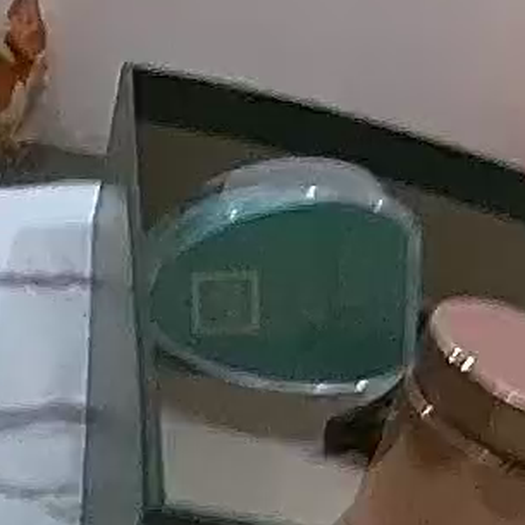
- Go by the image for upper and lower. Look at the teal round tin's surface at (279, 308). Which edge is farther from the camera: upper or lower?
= Lower
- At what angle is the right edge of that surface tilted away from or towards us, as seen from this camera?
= 8° away
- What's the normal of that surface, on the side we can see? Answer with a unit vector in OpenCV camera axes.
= x=0.12, y=0.28, z=-0.95
